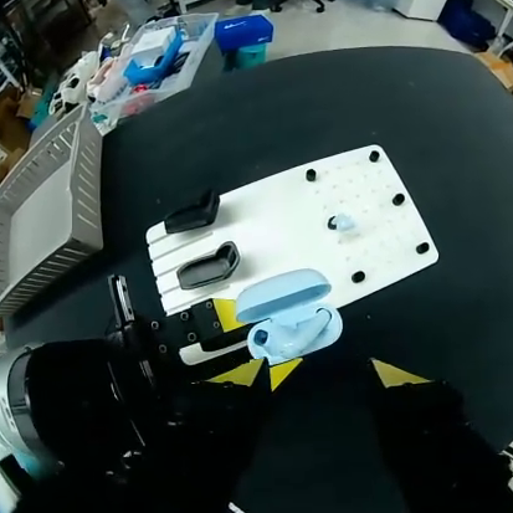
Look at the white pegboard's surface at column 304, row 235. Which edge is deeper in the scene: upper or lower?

upper

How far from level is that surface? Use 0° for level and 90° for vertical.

0 degrees

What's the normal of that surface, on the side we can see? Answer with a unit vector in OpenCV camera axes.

[-0.16, -0.21, -0.96]

